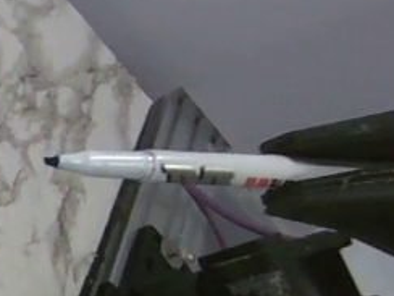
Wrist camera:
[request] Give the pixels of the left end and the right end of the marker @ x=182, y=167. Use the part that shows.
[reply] x=44, y=162 and x=350, y=173
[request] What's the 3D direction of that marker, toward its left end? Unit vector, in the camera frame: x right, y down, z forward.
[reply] x=-0.82, y=-0.07, z=-0.57
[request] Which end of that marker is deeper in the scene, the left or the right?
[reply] right
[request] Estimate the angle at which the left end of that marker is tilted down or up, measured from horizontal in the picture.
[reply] 2 degrees up
